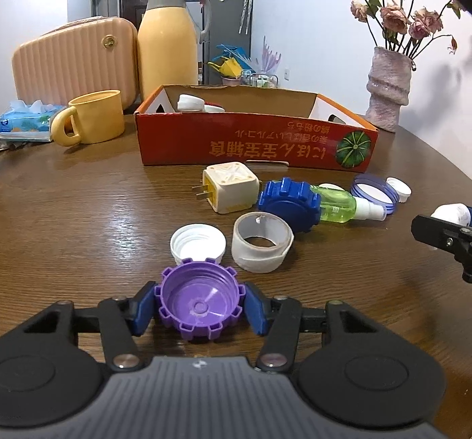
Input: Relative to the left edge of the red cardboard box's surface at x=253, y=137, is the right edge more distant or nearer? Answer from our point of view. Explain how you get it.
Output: Normal (right, down, forward): x=0.11, y=0.68, z=-0.72
Result: More distant
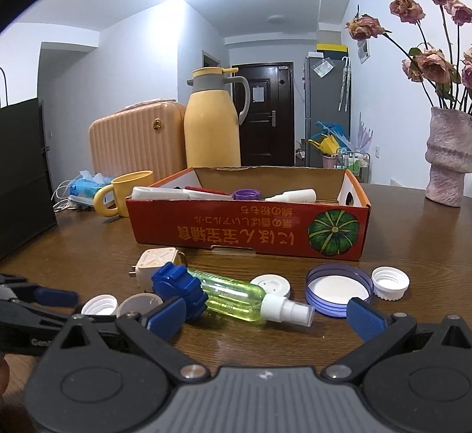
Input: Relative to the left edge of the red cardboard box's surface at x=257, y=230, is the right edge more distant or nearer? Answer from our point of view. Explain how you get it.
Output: Normal (right, down, forward): x=-0.29, y=0.42, z=-0.86
Result: Nearer
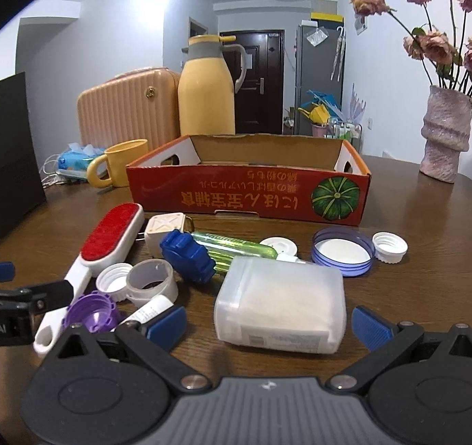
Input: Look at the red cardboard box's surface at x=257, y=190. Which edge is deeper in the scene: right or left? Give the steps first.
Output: Normal (right, down, forward): x=-0.23, y=0.54, z=-0.81
Result: The left edge
